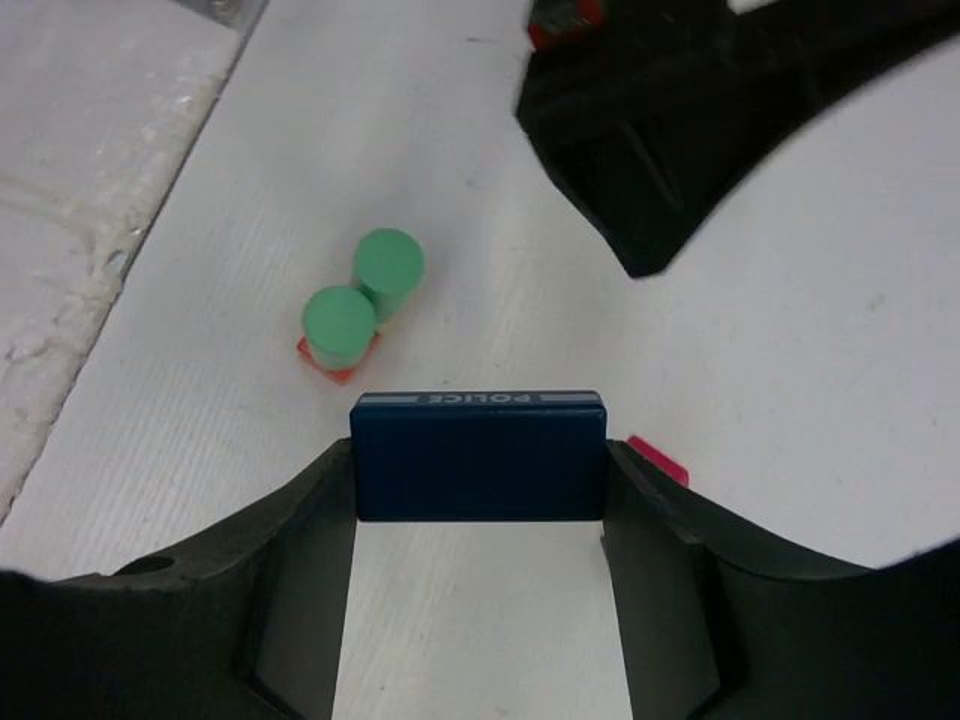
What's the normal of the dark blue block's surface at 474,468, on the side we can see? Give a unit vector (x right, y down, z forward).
x=-0.02, y=0.22, z=-0.98
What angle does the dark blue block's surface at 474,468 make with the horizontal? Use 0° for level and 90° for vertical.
27°
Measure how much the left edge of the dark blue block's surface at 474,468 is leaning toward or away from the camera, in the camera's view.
2° away
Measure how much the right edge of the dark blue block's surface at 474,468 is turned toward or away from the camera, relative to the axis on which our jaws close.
0°
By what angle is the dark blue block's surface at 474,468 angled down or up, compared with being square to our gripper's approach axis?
37° up
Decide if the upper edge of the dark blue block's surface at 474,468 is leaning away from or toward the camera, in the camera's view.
Toward
